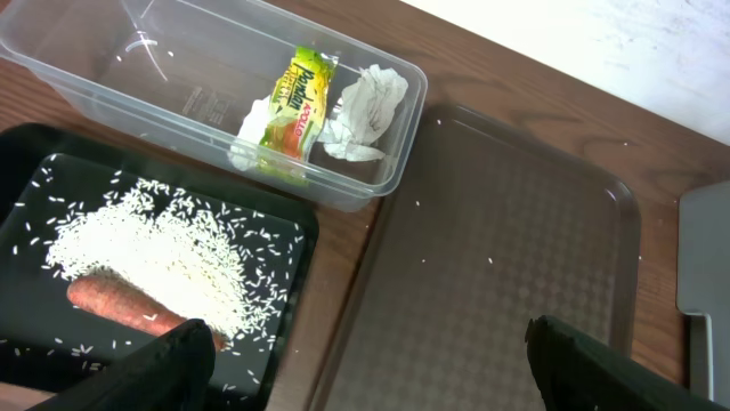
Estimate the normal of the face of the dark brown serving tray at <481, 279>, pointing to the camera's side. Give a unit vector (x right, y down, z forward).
[0.20, -0.29, -0.94]

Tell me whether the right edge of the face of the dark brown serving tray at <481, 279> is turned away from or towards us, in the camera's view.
Away

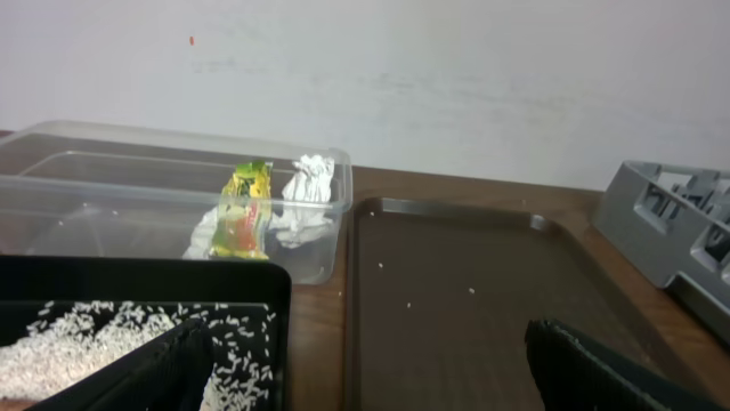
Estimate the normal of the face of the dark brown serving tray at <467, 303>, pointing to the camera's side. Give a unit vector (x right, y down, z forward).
[0.13, -0.86, -0.50]

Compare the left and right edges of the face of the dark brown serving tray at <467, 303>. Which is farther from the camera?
Right

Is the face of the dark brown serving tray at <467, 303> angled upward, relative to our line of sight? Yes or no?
Yes

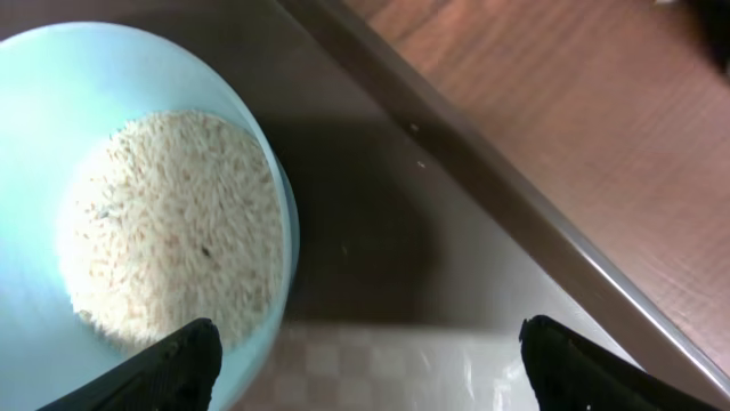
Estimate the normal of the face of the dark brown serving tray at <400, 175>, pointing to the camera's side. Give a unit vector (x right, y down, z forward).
[-0.12, 0.00, -0.99]

